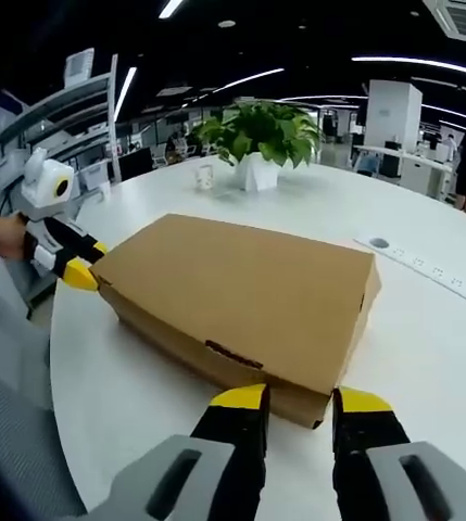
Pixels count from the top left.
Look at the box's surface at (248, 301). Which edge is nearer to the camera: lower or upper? lower
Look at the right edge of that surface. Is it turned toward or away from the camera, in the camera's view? toward
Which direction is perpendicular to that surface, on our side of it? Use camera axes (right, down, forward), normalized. x=-0.17, y=-0.82, z=-0.55
